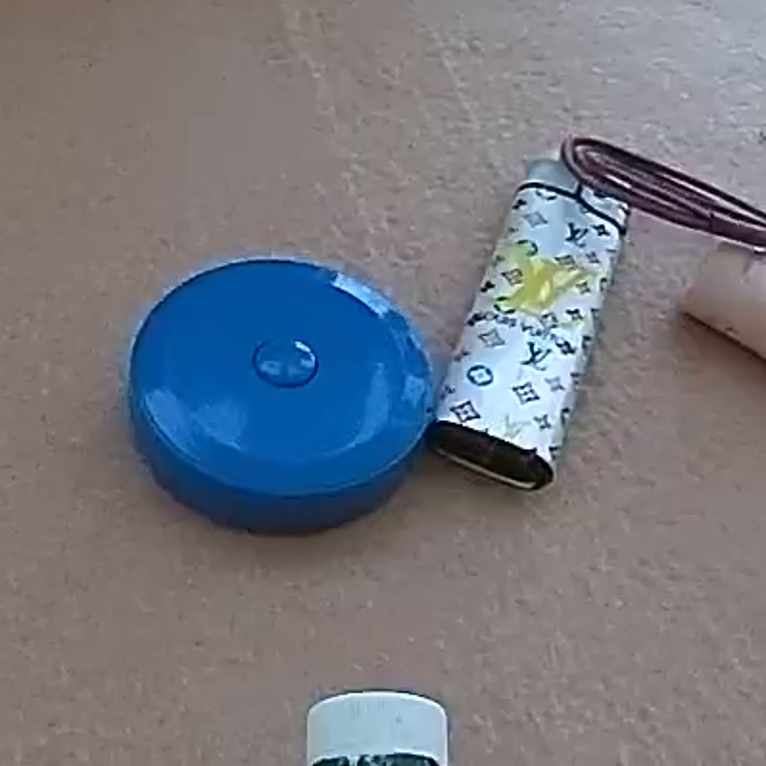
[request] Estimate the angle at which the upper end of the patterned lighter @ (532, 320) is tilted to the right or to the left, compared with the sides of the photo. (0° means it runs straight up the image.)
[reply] Right by 18 deg.
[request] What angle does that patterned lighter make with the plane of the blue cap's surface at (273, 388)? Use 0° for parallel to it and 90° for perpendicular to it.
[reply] 2 deg.
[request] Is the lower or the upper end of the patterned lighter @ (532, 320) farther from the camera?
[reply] Upper.
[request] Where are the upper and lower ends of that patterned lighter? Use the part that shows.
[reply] (582, 166) and (482, 476)
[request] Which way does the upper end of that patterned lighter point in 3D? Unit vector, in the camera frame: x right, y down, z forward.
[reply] x=0.29, y=-0.71, z=0.65
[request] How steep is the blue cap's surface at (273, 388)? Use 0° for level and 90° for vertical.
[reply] 2 deg.
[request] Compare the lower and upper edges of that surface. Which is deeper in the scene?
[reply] Upper.
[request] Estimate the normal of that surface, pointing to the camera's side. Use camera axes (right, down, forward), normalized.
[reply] x=0.18, y=-0.59, z=-0.79
